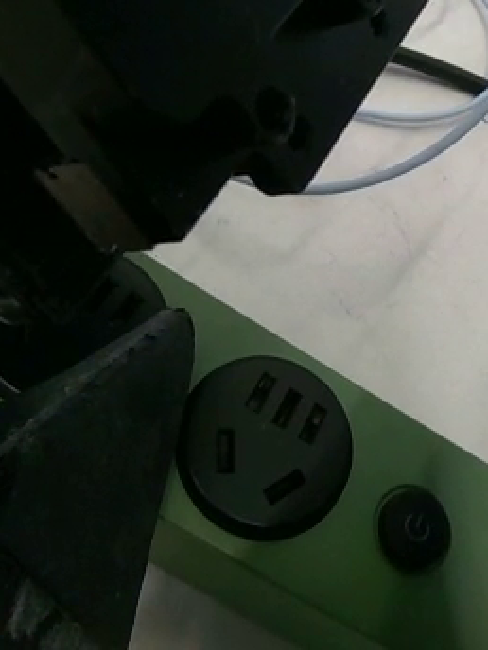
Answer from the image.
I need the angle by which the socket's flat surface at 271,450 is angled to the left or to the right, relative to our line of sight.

16 deg right

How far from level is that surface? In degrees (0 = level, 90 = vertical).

2 deg

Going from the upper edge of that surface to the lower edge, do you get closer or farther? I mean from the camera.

closer

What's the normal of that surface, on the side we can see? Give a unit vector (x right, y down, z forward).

x=0.23, y=-0.43, z=-0.88

